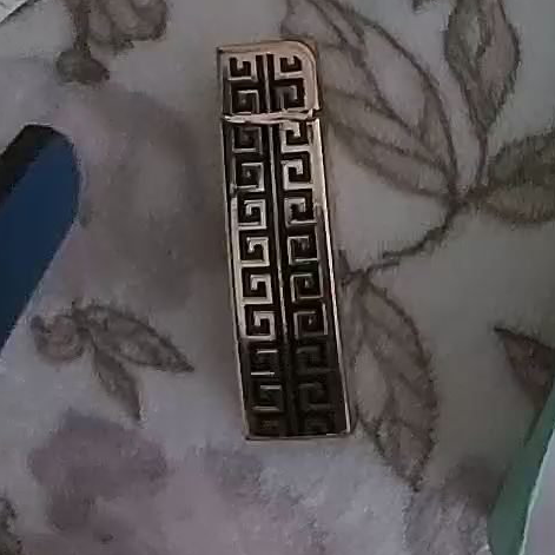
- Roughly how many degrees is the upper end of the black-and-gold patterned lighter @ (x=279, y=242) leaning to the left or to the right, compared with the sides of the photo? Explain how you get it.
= Ends: upper (x=267, y=40); lower (x=296, y=440)
Result: 4° to the left
